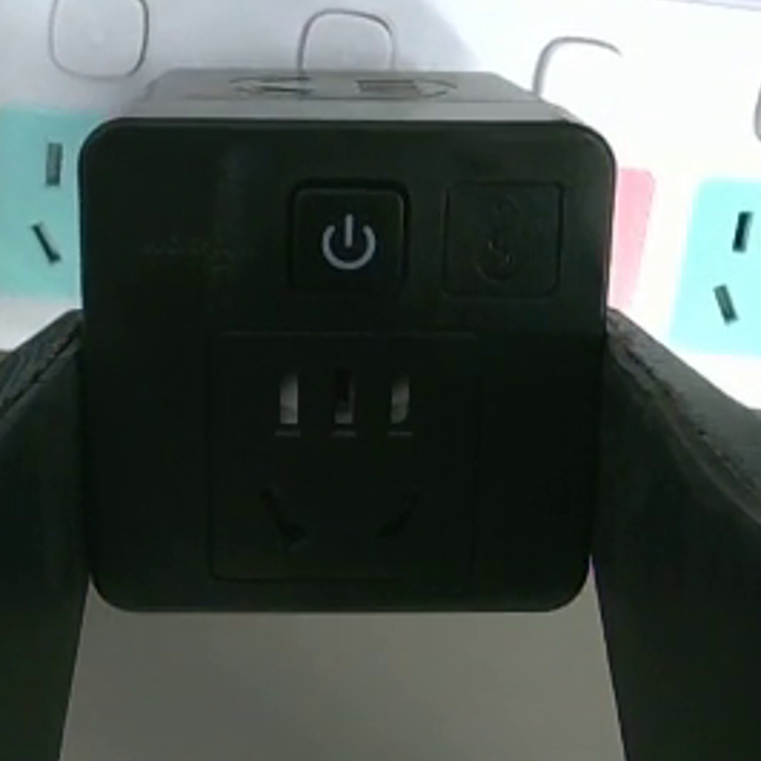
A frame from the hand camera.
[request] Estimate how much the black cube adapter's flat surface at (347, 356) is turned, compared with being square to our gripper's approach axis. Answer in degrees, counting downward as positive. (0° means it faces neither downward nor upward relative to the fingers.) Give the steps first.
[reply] Normal (right, down, forward): [0.07, 0.29, -0.95]
Fingers: [-0.01, -0.86, 0.51]
Result: -42
